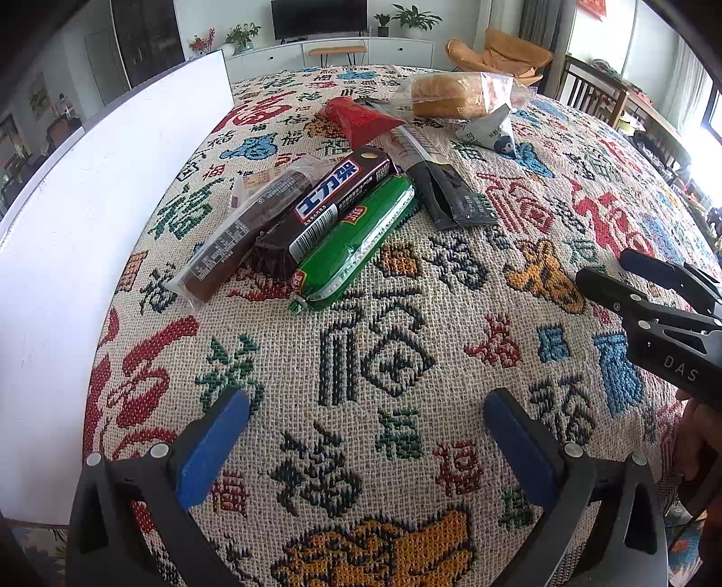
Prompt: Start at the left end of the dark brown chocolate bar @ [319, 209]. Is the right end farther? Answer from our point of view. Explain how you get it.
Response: Ends: right [383, 150]; left [261, 272]
Axis, left to right (right, down, forward): x=0.61, y=-0.75, z=0.25
Result: yes

